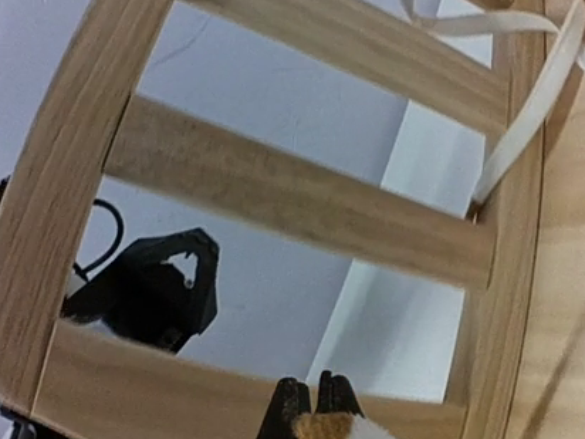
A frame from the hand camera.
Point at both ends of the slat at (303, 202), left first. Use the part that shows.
(117, 132) and (491, 265)
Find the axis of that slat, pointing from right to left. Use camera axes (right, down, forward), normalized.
[-0.90, -0.31, -0.31]
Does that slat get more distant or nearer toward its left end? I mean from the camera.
nearer
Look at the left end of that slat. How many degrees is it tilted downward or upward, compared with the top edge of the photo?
20° up
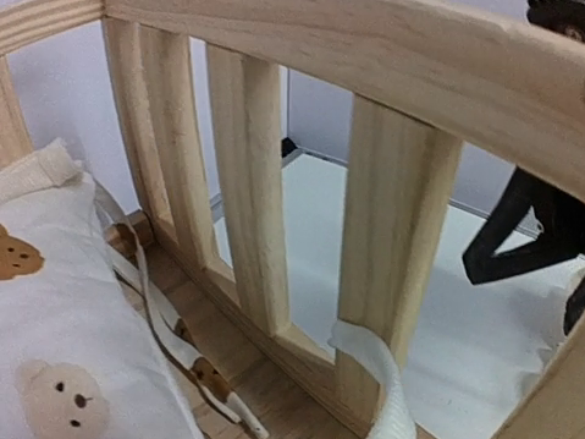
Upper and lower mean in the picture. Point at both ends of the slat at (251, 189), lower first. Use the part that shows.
(269, 336) and (243, 42)
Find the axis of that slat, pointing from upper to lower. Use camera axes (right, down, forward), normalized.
[0.02, 0.77, 0.64]
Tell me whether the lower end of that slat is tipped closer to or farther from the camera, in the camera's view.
farther
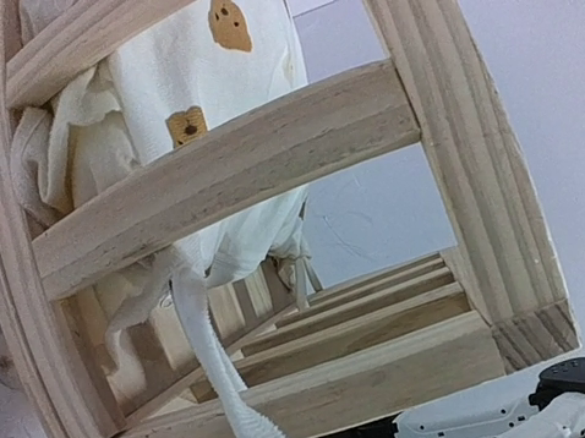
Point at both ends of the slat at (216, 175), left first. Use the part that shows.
(38, 278) and (406, 96)
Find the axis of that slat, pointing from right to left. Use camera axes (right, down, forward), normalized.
[-0.90, 0.37, 0.23]
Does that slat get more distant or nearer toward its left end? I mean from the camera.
more distant
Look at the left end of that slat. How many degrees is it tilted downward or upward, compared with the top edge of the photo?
26° down
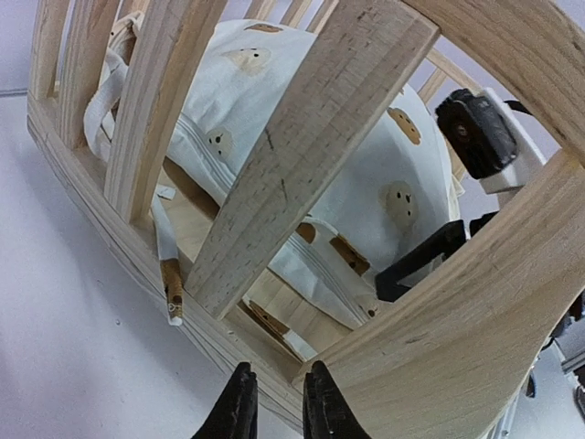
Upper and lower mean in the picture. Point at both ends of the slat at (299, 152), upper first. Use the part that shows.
(403, 2) and (198, 305)
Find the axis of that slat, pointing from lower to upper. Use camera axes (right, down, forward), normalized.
[0.49, -0.64, -0.59]
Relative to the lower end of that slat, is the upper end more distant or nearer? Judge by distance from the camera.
nearer
